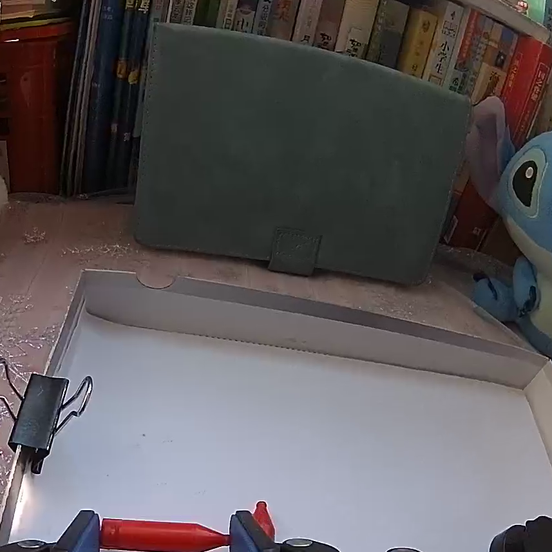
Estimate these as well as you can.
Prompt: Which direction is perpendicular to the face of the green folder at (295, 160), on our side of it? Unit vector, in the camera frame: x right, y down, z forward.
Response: [0.19, 0.38, -0.91]

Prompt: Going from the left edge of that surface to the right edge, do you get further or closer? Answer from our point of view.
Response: Further.

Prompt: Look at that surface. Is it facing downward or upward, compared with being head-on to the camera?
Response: Down.

